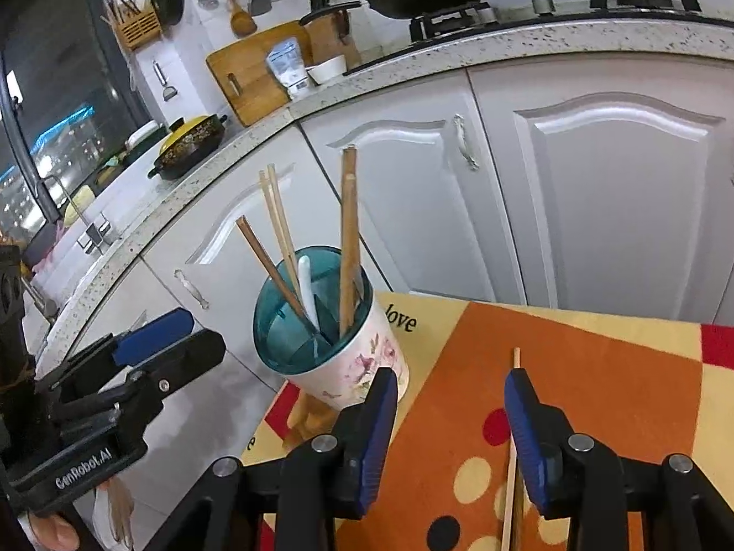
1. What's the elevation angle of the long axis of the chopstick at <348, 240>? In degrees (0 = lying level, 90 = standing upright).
60°
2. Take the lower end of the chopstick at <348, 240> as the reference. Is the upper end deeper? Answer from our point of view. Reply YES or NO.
NO
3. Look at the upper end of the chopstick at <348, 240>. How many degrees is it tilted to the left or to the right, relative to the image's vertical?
1° right
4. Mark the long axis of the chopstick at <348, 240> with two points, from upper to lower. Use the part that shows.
<352, 146> and <349, 335>
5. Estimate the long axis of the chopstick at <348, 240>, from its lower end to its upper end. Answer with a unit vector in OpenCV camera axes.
(0.02, -0.88, -0.47)
